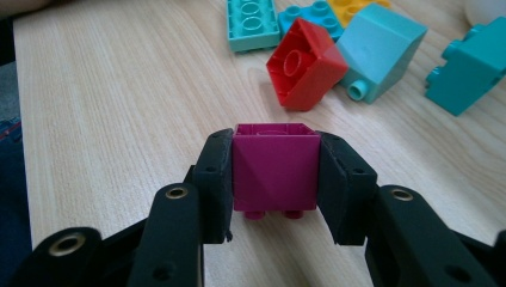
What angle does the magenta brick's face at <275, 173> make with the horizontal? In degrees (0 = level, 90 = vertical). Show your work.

Normal (right, down, forward): x=0.01, y=0.12, z=-0.99
Up: x=-0.11, y=-0.51, z=-0.85
Result: 38 degrees

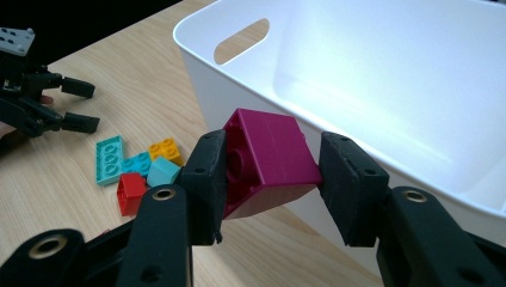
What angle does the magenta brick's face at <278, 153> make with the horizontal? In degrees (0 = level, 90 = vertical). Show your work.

Normal (right, down, forward): x=0.39, y=-0.52, z=-0.76
Up: x=-0.10, y=-0.63, z=-0.77
Result: 29 degrees

